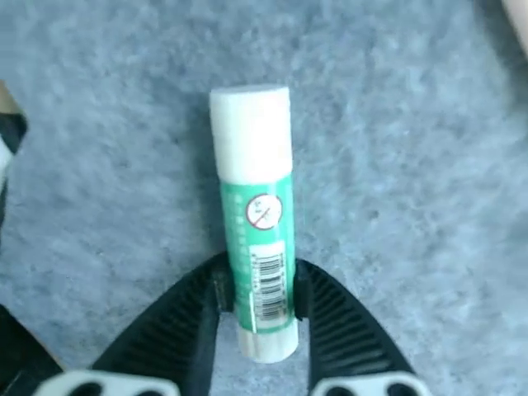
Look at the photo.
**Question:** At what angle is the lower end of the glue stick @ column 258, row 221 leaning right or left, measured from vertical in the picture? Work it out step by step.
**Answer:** Ends: lower column 268, row 363; upper column 248, row 86
Result: 4 deg right

